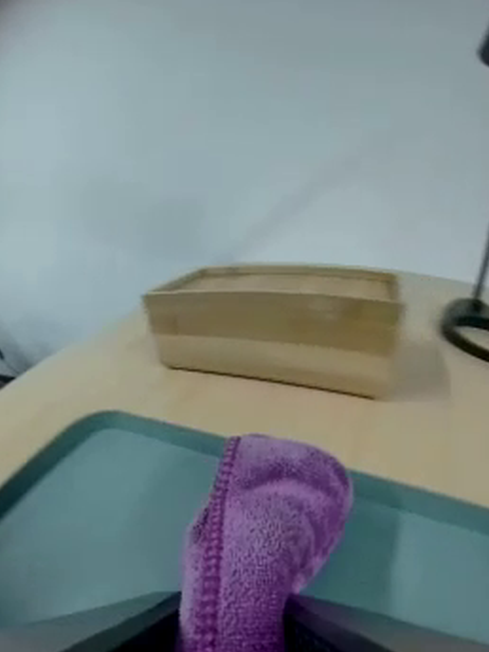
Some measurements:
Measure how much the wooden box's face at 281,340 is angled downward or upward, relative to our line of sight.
21° down
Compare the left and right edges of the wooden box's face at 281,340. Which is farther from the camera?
left
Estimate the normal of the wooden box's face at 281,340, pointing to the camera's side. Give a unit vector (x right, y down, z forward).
[-0.40, 0.31, -0.86]
